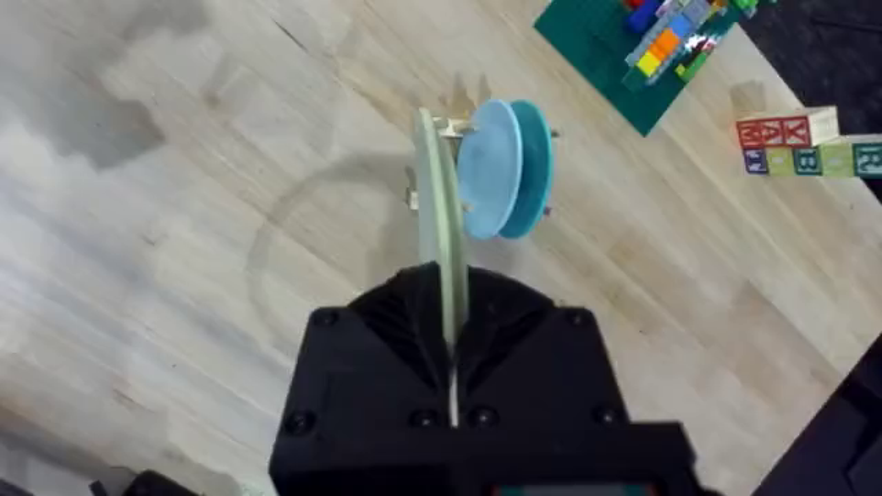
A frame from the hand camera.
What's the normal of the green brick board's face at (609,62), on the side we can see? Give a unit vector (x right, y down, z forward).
(0.19, 0.19, -0.96)
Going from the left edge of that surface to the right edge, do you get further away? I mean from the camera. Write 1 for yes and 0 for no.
1
